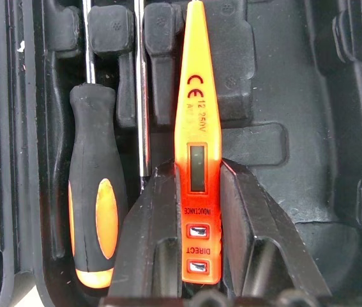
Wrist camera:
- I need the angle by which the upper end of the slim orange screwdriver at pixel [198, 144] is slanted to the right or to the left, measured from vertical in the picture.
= 2 degrees left
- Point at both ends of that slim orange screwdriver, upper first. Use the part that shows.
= [194, 0] and [202, 284]
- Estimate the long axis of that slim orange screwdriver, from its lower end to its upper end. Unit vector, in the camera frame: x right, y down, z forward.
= x=-0.03, y=-1.00, z=-0.02
